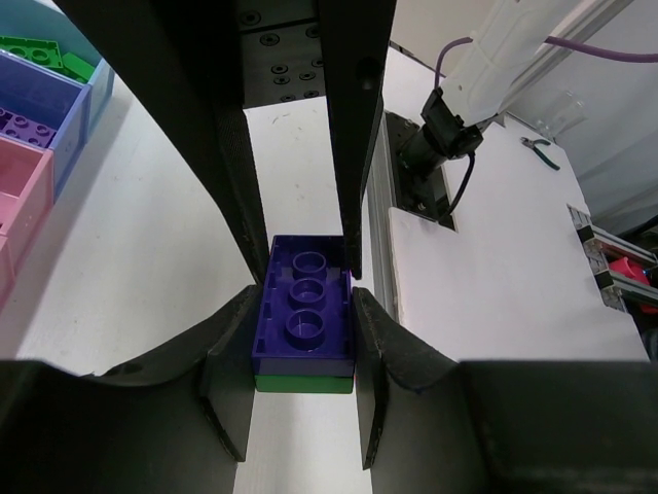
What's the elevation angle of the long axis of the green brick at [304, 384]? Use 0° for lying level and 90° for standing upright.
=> 29°.
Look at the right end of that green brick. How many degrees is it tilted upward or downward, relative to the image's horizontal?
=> Down by 1°.
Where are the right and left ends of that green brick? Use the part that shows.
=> [353, 385] and [254, 383]
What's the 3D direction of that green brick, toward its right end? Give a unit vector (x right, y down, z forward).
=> x=1.00, y=0.01, z=0.01
